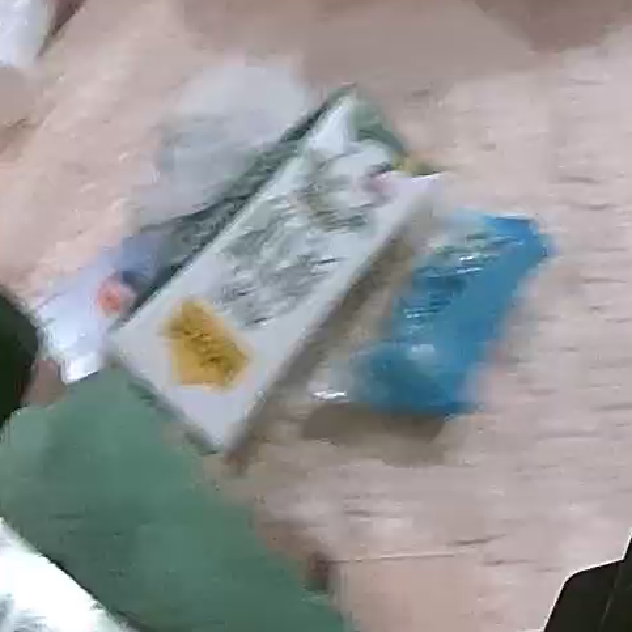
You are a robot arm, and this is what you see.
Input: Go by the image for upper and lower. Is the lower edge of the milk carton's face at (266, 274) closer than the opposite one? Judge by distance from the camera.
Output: yes
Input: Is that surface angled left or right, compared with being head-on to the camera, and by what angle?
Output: right by 12 deg
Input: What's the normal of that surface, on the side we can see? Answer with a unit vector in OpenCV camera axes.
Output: x=0.26, y=-0.23, z=-0.94
